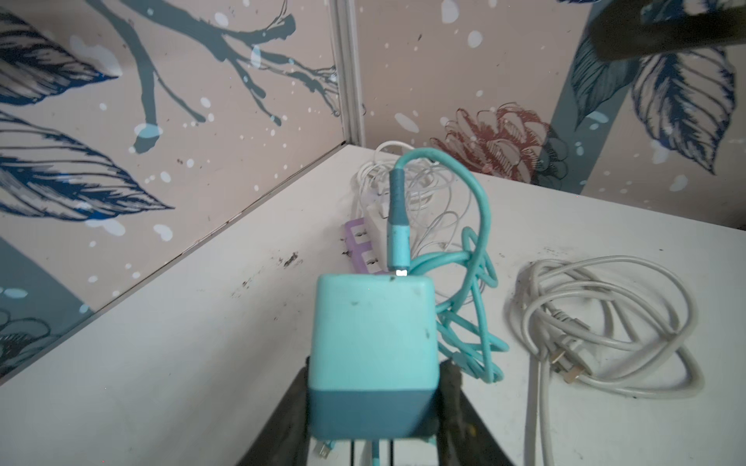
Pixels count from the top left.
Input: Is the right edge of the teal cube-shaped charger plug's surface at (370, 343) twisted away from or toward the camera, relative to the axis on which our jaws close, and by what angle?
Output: away by 2 degrees
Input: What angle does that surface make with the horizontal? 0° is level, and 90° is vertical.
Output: 34 degrees
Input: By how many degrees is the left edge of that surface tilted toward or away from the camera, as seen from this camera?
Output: toward by 2 degrees
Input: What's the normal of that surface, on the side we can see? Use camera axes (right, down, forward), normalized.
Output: [0.04, -0.27, -0.96]
